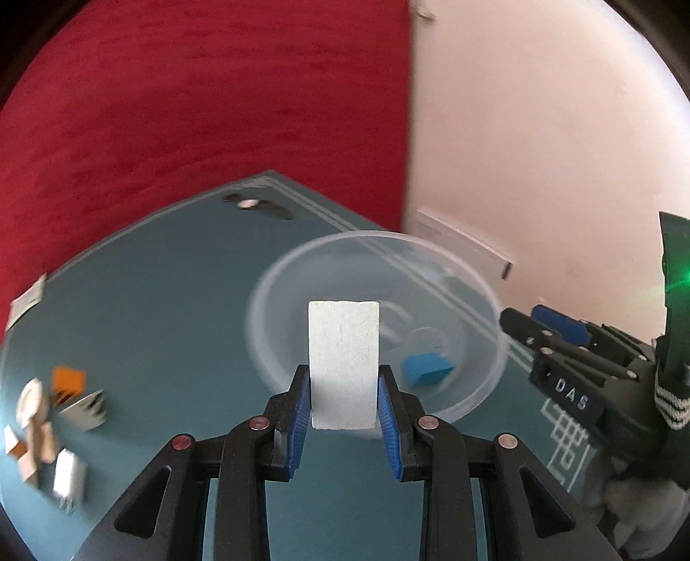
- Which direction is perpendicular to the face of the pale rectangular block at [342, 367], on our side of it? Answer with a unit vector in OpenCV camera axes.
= x=-0.01, y=-0.04, z=-1.00
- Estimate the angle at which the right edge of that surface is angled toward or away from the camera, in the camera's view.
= 1° toward.
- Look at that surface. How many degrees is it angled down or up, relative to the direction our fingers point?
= 13° up.
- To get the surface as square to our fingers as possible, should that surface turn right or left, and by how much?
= Turn it 1° right.
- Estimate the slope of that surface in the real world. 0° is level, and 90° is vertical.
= 47°.
